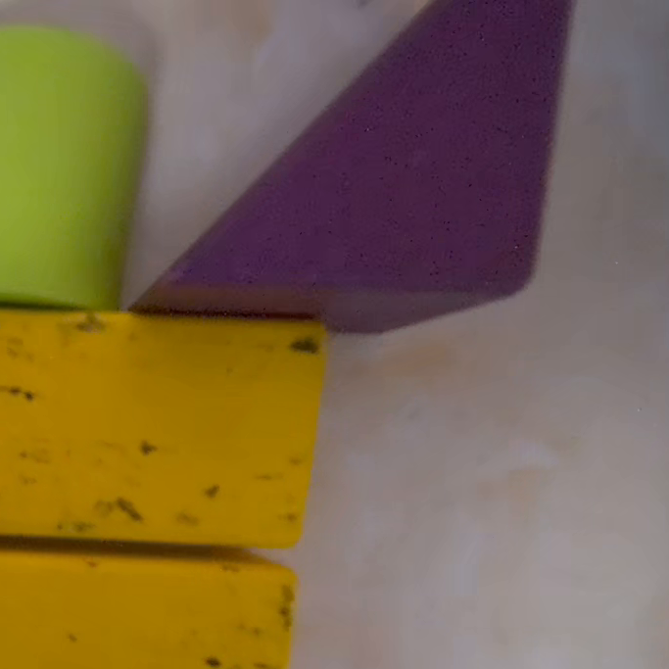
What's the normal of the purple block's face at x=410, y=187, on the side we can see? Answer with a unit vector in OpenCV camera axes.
[0.40, -0.14, -0.90]
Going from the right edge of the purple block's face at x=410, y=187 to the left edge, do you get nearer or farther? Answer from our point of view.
Nearer
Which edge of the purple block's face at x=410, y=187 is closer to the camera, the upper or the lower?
Lower
